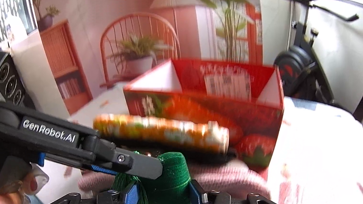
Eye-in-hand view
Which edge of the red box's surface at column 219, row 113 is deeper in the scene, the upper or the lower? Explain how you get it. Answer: Normal (right, down, forward): (-0.42, 0.45, -0.79)
Result: The lower edge.
